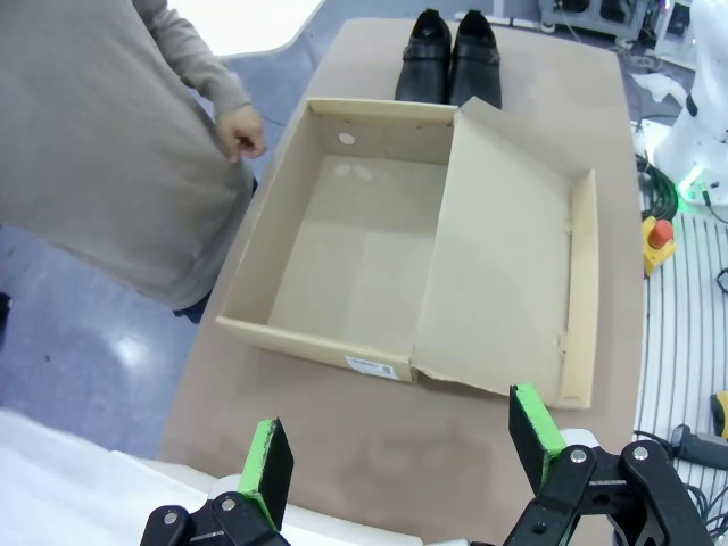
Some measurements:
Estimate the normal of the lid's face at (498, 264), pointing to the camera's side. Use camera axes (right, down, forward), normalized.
x=0.42, y=-0.23, z=-0.88

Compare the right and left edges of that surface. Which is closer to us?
left

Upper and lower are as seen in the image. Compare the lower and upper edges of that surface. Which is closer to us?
lower

